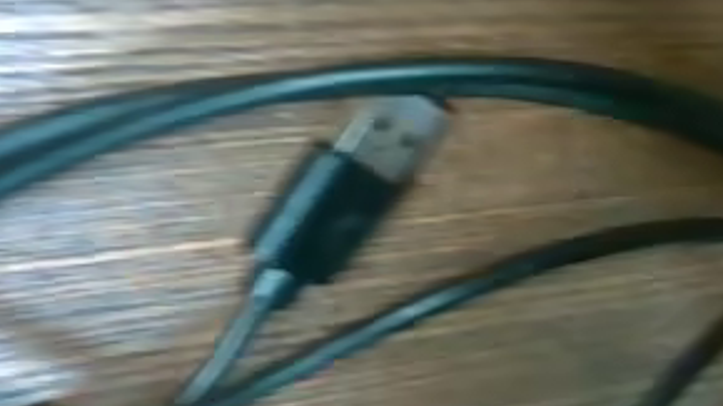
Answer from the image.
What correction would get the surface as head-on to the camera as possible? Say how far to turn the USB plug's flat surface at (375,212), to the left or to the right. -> turn it left by 2 deg
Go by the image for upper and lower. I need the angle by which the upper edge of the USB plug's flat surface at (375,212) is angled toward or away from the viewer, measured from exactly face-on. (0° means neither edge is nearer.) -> toward by 13 deg
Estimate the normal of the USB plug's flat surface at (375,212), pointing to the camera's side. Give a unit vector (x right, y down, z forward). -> x=0.02, y=0.21, z=-0.98
